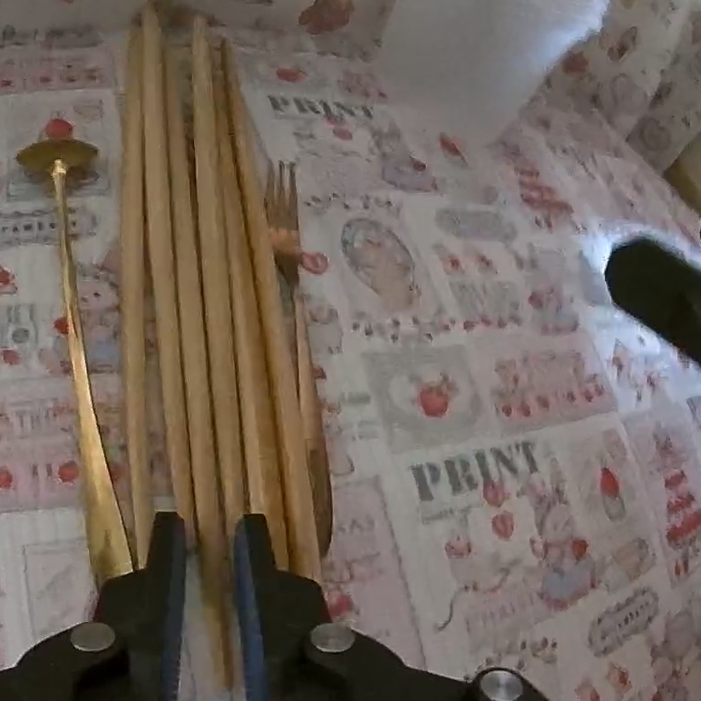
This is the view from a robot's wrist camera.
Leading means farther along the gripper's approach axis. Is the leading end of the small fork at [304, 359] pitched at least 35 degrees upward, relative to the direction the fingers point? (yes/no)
Yes.

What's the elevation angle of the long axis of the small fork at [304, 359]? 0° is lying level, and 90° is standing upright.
0 degrees.

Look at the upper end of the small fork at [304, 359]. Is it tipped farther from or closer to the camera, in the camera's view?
Farther from the camera.

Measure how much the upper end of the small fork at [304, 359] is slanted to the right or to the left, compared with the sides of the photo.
8 degrees to the left.

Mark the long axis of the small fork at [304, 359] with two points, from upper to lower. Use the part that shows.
[272, 163] and [327, 556]

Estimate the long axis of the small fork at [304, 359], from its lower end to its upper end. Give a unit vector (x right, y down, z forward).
[-0.16, -0.87, 0.46]

